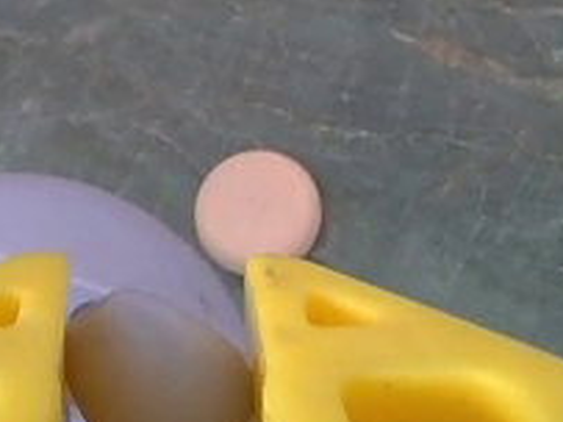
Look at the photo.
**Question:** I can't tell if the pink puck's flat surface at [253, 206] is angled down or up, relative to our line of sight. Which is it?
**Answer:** Up

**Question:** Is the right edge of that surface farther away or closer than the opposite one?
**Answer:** Closer

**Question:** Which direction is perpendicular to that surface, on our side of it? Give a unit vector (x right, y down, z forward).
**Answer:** [-0.18, -0.42, -0.89]

